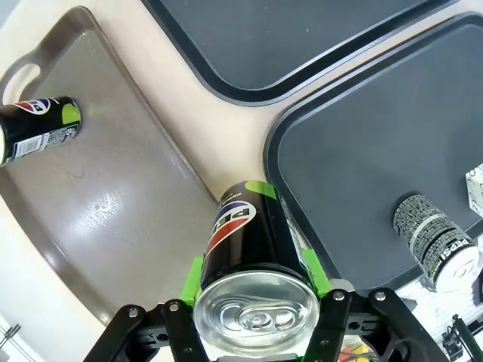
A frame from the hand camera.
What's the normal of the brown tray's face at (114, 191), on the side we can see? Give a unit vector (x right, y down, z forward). x=-0.09, y=0.35, z=-0.93
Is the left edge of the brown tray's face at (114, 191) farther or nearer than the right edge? Farther
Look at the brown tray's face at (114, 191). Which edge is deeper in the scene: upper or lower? Lower
